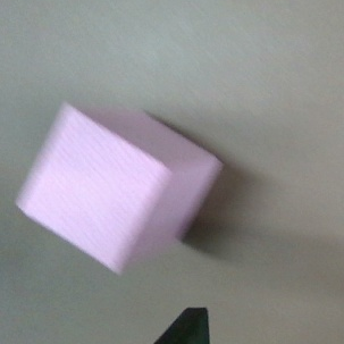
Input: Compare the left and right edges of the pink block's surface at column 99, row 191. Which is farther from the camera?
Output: left
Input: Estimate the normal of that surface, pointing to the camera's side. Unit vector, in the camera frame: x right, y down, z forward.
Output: x=-0.48, y=0.08, z=-0.87
